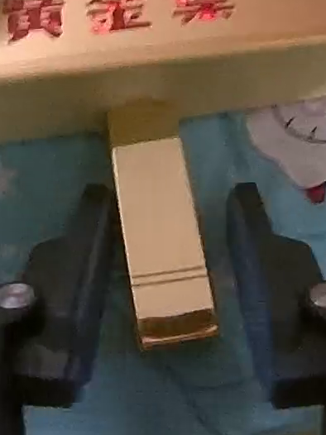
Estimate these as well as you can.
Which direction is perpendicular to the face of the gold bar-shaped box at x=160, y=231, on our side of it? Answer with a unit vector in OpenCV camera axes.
x=0.12, y=-0.33, z=-0.94
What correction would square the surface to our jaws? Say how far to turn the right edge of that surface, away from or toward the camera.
turn it 7 deg toward the camera
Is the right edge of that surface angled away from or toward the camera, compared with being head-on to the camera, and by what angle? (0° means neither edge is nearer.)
7 deg away
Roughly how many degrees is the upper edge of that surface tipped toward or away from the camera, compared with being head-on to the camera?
18 deg away
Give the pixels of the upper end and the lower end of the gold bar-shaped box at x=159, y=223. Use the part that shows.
x=140, y=102 and x=180, y=343
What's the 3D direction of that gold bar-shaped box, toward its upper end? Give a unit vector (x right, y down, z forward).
x=-0.16, y=-0.94, z=0.31
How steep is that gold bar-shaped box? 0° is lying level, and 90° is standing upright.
1 deg
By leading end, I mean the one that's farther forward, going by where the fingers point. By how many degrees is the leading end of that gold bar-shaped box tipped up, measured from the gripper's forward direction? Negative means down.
40
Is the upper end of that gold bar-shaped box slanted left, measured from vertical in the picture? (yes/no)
yes
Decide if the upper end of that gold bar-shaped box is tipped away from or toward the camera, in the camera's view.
away
